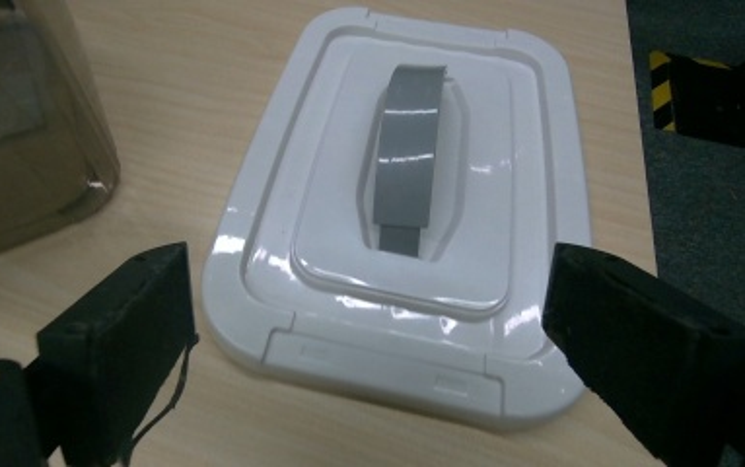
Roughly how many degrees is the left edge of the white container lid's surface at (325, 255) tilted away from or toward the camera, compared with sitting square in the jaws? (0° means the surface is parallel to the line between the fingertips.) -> 0 degrees
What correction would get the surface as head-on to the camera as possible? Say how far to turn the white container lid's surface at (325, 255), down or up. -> Turn it 30 degrees down
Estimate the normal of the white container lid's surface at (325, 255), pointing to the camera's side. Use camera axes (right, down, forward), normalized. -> x=0.08, y=-0.54, z=-0.84
